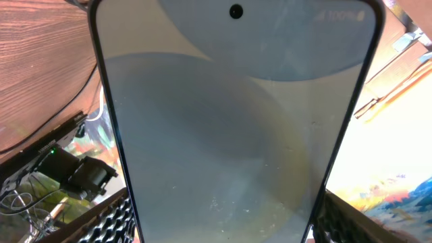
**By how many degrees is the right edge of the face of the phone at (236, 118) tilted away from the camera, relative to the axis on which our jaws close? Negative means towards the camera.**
-2

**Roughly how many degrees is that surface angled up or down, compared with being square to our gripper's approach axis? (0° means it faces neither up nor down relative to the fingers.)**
0°

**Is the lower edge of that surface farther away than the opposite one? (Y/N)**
Y

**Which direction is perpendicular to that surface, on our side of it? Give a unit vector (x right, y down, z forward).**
x=-0.04, y=0.44, z=-0.90

